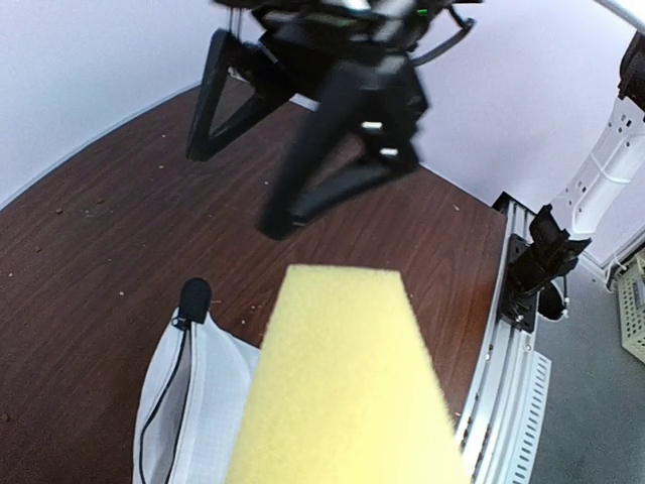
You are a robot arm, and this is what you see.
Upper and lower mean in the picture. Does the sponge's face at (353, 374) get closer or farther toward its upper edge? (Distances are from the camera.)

farther

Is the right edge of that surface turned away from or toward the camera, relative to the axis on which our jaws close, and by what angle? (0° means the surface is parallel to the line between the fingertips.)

toward the camera by 2 deg

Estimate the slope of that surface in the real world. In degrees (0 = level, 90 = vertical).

33 deg

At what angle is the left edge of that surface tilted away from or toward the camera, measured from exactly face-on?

0 deg

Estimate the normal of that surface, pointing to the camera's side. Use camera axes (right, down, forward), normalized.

[-0.04, -0.93, -0.36]

